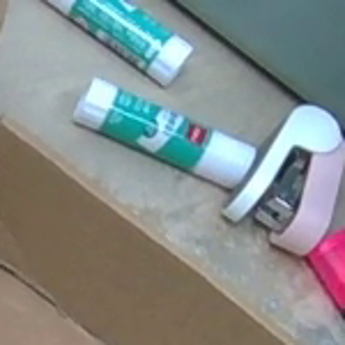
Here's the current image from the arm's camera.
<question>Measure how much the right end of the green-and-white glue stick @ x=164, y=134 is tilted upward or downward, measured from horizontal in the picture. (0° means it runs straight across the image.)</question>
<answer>24 degrees downward</answer>
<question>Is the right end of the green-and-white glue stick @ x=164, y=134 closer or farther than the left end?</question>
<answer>farther</answer>
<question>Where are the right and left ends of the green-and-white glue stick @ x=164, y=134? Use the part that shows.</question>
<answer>x=249, y=172 and x=82, y=97</answer>
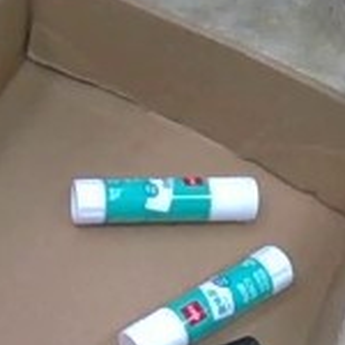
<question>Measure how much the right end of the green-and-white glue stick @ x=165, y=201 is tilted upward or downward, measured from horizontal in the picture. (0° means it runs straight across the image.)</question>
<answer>1 degree upward</answer>
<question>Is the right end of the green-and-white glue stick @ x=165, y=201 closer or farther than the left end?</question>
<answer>farther</answer>
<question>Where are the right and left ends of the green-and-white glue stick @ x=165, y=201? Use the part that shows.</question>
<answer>x=258, y=199 and x=72, y=203</answer>
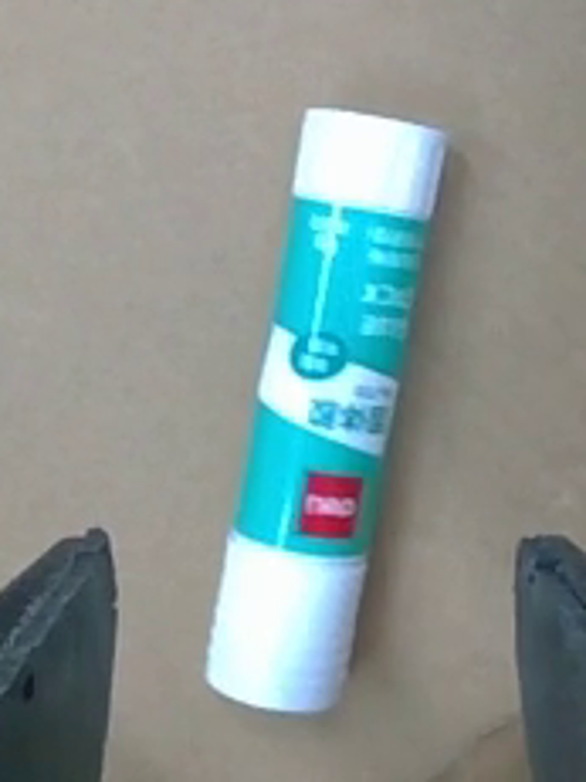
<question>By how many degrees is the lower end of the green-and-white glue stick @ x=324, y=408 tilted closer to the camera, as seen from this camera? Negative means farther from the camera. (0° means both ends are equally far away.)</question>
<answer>-8</answer>
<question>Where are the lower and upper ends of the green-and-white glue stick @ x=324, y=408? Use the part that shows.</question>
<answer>x=265, y=708 and x=380, y=119</answer>
